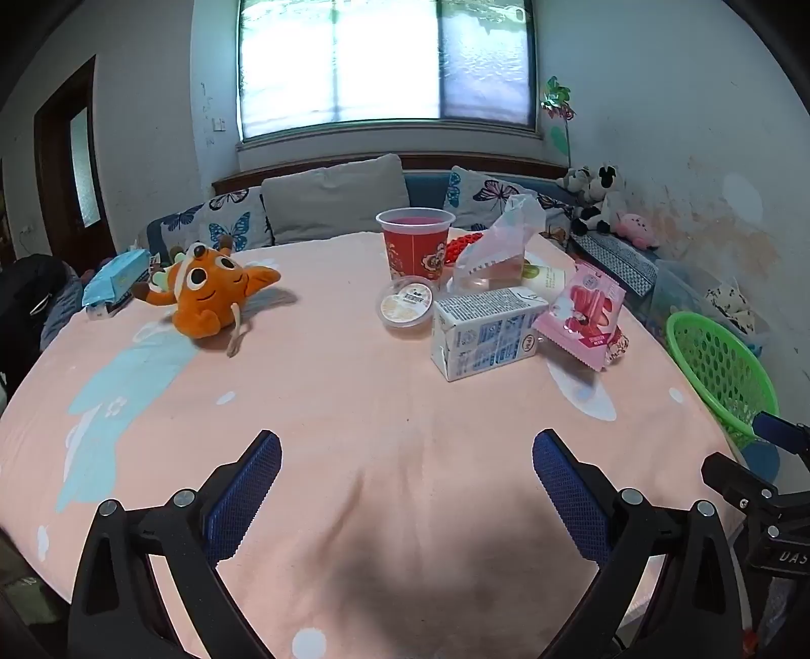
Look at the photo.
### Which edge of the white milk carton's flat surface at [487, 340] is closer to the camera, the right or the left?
The left edge

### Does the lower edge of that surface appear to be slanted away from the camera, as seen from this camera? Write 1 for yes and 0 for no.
1

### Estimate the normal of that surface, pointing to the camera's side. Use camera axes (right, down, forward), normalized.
x=0.37, y=0.52, z=-0.77

